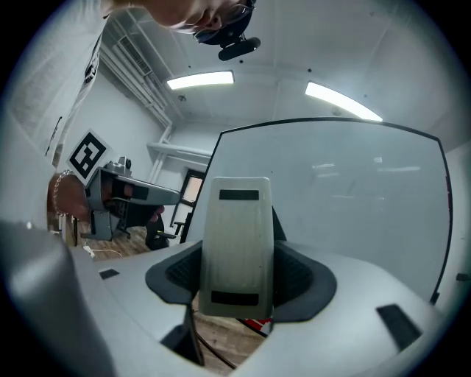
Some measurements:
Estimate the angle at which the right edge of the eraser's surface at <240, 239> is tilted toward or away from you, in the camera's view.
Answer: Toward by 5°
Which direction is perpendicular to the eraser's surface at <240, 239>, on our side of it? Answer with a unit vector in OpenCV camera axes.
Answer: (-0.12, -0.28, -0.95)
